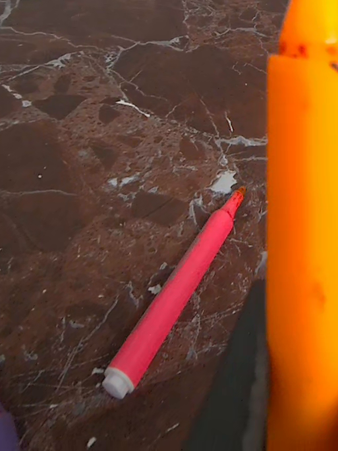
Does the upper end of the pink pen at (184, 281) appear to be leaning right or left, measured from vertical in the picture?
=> right
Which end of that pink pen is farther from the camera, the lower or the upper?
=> the upper end
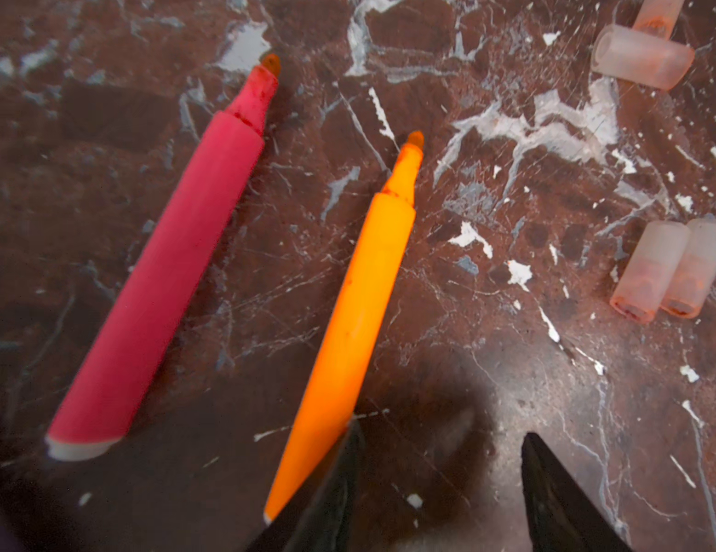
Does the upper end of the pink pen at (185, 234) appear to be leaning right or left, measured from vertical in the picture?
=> right
